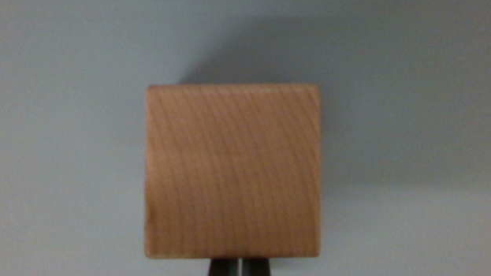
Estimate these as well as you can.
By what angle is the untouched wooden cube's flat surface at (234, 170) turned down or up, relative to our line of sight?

10° down

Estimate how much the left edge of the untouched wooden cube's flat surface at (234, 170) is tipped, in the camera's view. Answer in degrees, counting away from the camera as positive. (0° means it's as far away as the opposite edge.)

2

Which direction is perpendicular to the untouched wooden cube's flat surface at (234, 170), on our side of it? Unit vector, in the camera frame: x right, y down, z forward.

x=-0.02, y=0.10, z=-0.99

